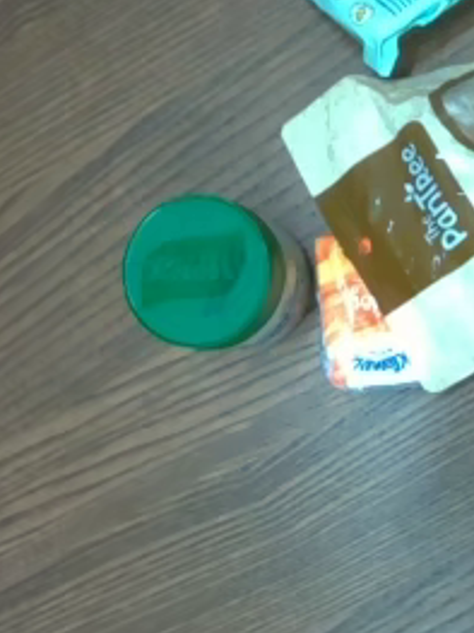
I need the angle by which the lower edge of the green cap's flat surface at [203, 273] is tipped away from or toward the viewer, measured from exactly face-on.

4° toward

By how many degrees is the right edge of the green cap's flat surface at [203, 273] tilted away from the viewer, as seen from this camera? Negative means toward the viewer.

-18

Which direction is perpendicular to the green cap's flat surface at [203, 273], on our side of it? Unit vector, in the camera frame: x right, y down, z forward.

(-0.27, -0.01, -0.96)

